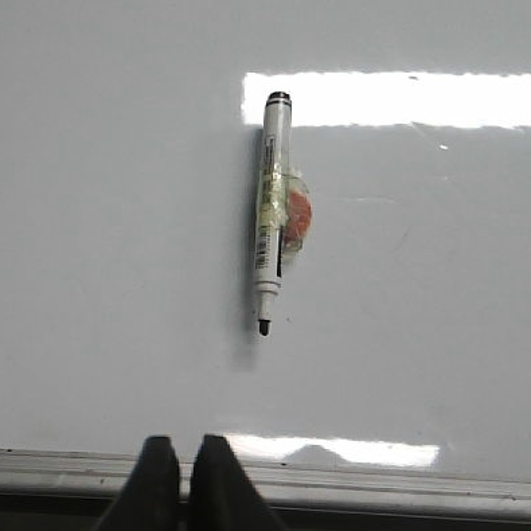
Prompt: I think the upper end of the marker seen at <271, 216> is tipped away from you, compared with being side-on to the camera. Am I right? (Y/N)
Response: Y

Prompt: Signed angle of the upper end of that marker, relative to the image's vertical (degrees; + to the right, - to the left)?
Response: 4

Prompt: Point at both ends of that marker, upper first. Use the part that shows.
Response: <279, 91> and <263, 335>

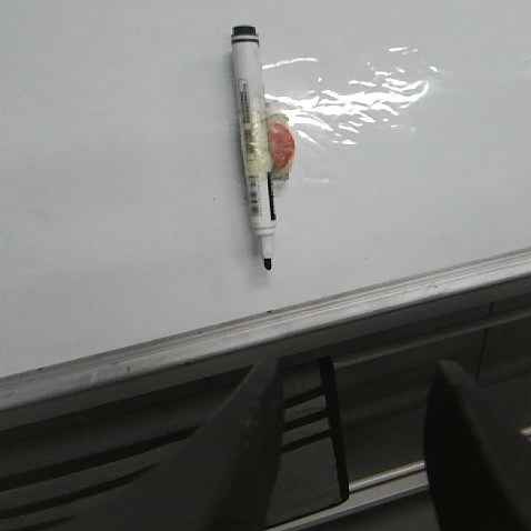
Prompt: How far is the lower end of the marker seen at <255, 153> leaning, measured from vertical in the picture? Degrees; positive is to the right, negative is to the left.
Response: 6

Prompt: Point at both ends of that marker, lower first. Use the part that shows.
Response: <266, 269> and <242, 26>

